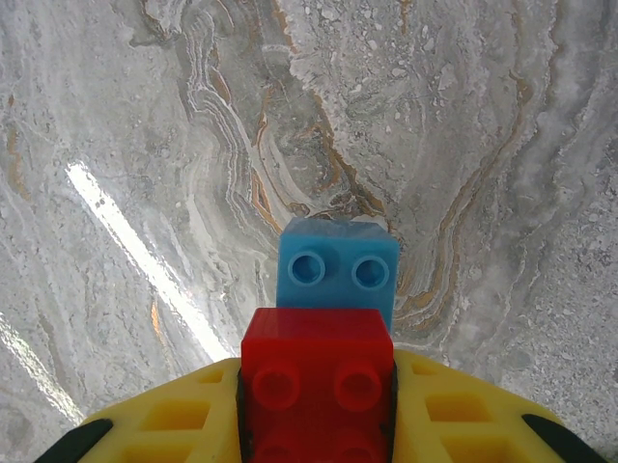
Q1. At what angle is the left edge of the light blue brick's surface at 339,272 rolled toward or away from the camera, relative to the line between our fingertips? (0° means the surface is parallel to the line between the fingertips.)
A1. away by 1 degree

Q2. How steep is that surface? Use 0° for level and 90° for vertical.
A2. 8 degrees

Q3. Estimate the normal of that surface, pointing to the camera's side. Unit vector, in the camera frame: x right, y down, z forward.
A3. x=-0.03, y=0.02, z=-1.00

